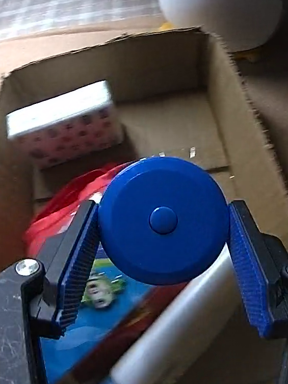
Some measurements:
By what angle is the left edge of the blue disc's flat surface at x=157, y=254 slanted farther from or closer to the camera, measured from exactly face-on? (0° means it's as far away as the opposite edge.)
farther by 1 degree
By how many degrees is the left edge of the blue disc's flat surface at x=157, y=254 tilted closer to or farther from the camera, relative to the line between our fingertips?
0 degrees
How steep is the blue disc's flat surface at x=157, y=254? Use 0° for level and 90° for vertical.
15 degrees
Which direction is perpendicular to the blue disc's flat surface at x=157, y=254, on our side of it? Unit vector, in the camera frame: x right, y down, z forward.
x=-0.05, y=-0.11, z=-0.99
